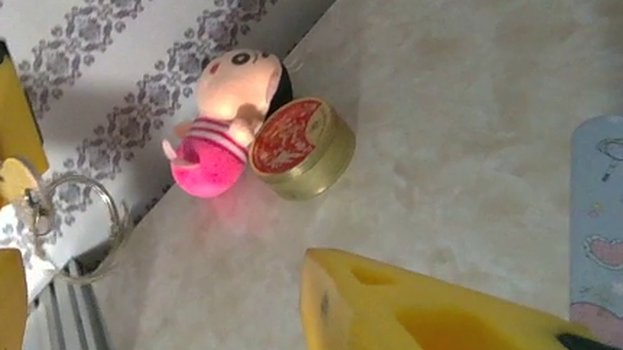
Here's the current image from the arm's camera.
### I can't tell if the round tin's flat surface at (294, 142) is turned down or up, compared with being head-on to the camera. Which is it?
Up.

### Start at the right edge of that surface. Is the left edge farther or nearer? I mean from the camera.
Farther.

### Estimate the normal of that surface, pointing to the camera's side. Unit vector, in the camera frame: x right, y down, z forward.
x=-0.55, y=-0.57, z=-0.61

